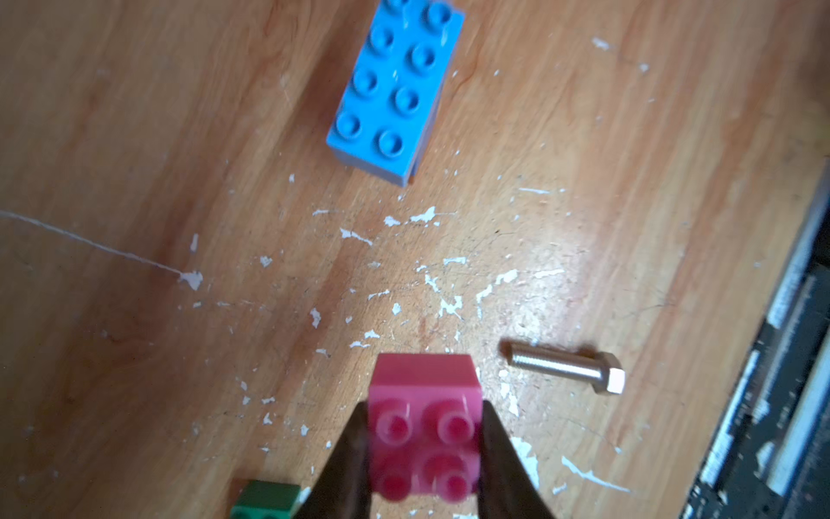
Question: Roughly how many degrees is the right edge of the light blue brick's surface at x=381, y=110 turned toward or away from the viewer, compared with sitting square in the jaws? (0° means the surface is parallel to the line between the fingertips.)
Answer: away from the viewer by 3 degrees

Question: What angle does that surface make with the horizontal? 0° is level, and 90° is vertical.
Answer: 1 degree

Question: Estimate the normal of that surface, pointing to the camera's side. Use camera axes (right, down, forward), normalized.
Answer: x=0.04, y=0.01, z=-1.00

